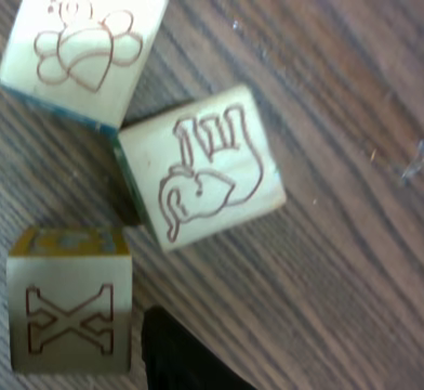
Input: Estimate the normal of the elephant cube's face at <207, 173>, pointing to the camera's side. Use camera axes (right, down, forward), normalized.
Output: [0.33, 0.13, -0.93]
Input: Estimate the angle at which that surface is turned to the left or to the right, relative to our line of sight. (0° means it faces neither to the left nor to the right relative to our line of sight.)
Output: 19 deg right.
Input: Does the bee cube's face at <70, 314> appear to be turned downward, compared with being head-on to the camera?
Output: Yes.
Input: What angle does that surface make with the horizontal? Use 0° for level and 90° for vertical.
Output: 4 deg.
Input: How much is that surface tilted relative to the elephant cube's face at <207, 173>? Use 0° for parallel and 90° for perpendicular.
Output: 3 deg.
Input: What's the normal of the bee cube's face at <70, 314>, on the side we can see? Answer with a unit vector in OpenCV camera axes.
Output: [0.30, 0.08, -0.95]
